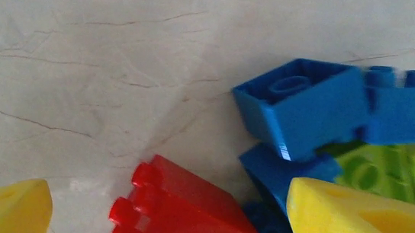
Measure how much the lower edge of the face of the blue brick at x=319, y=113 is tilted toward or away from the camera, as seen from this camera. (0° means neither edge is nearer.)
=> 20° away
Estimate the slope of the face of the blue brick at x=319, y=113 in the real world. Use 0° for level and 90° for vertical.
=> 2°
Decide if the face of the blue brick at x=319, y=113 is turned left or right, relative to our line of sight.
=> Right
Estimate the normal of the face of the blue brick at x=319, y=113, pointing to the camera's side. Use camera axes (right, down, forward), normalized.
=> [0.27, 0.30, -0.91]
